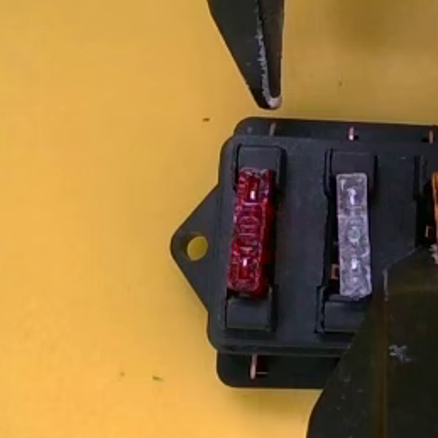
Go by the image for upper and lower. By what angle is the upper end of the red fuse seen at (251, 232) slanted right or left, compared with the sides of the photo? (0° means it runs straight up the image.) 4 deg right.
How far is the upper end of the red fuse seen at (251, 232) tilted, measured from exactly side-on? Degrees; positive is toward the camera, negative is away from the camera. -5
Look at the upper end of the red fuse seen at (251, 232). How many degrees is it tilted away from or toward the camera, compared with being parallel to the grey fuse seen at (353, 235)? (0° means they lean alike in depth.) 0 deg.
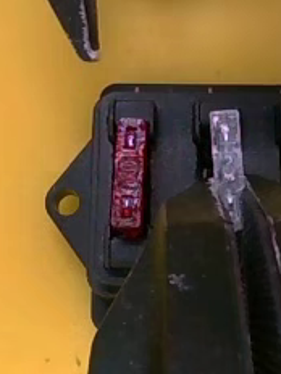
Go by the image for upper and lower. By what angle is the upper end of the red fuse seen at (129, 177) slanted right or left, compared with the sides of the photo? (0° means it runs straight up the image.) 3 deg right.
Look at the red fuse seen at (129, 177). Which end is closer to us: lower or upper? Lower.
